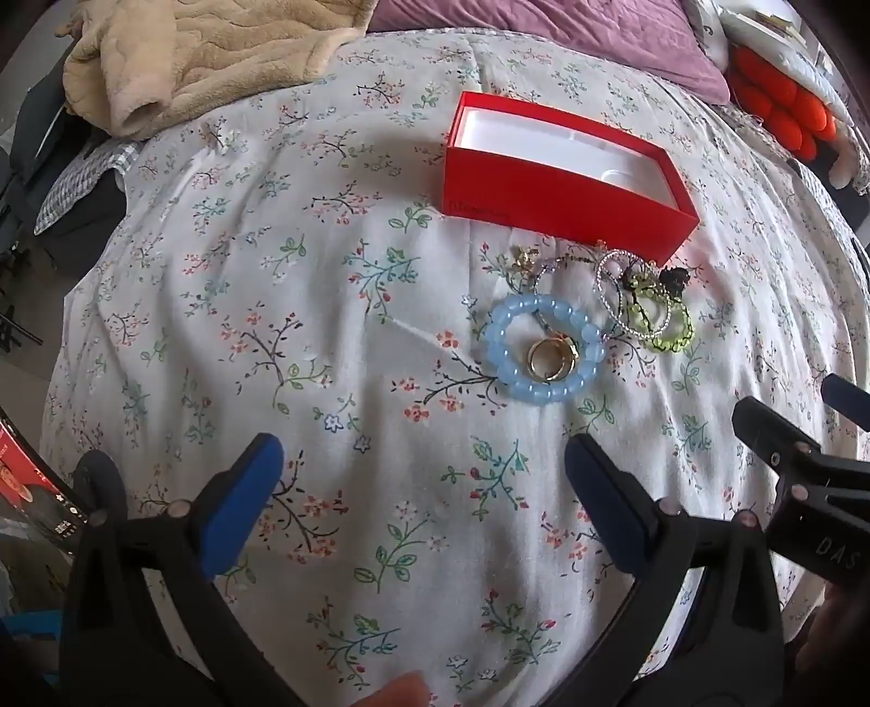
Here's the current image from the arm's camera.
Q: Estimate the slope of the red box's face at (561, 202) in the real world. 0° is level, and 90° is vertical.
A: 88 degrees.
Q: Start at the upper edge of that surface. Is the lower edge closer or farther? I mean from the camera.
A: Farther.
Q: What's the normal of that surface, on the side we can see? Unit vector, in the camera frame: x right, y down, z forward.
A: [-0.18, 0.90, -0.40]
